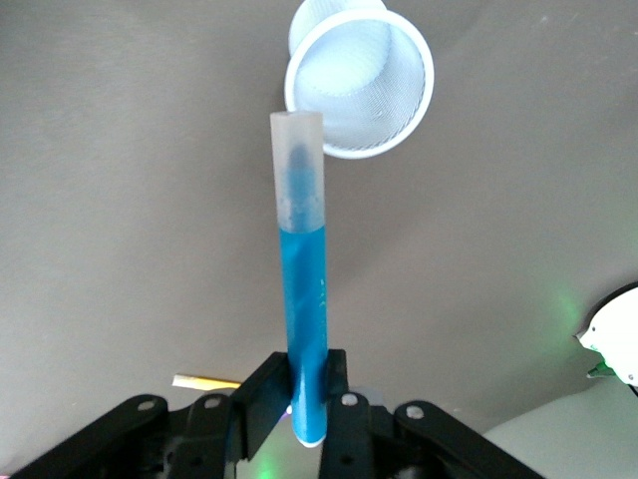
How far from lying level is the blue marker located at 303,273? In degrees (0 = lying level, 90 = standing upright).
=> 21 degrees
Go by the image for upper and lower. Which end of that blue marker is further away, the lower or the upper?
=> Lower
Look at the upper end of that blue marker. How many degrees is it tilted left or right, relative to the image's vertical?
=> Left by 2 degrees
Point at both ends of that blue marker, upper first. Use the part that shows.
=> 296,111 and 310,446
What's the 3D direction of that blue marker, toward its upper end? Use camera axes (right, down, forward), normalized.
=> x=-0.02, y=-0.94, z=-0.35
